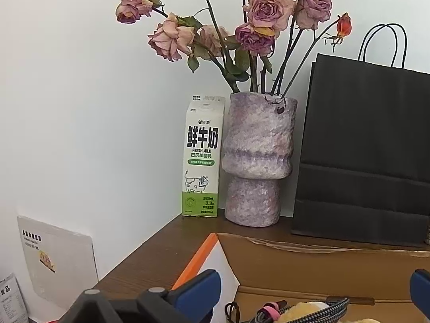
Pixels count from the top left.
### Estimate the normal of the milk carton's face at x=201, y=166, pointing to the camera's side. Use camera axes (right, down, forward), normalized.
[-0.07, 0.13, -0.99]

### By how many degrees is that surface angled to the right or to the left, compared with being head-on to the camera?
7° to the left

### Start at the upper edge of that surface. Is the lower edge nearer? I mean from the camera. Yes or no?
No

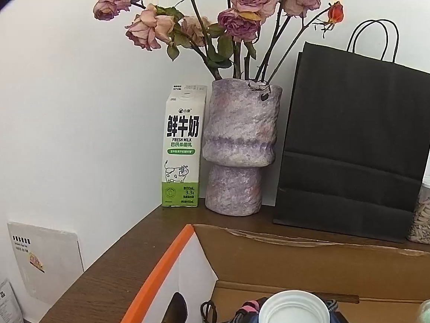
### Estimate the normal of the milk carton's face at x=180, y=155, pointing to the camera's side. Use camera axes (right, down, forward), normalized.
[-0.01, 0.16, -0.99]

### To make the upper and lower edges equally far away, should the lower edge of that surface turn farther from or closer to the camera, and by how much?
Turn it 8° closer to the camera

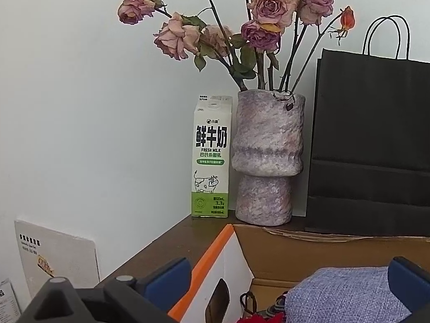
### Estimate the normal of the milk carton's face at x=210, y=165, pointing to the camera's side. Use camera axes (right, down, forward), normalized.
[-0.08, 0.09, -0.99]

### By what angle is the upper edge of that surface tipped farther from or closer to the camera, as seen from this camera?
6° closer to the camera

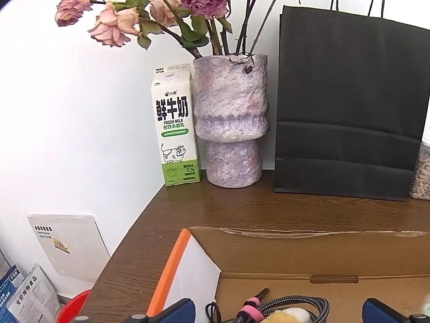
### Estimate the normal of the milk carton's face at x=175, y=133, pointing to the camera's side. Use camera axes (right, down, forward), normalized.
[-0.01, 0.35, -0.94]

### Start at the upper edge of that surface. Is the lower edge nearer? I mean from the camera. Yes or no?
No

